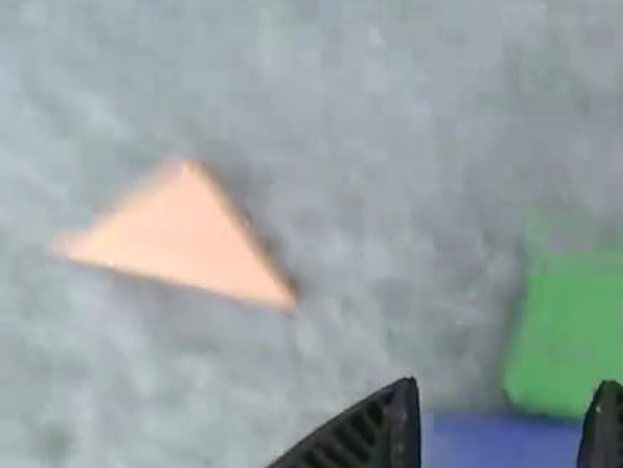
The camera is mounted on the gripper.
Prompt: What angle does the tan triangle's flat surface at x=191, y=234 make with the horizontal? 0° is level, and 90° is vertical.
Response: 4°.

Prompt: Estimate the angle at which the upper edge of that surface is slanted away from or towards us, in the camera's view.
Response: 1° towards us.

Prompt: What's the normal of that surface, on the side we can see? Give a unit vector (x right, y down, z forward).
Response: x=-0.06, y=0.02, z=-1.00

